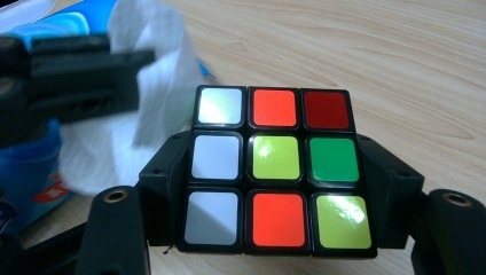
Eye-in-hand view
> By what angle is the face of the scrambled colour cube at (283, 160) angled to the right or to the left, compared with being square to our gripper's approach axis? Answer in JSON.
{"direction": "left", "degrees": 2}
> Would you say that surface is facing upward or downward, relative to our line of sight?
Up.
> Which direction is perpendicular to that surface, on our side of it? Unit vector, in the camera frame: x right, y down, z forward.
[-0.01, -0.42, -0.91]
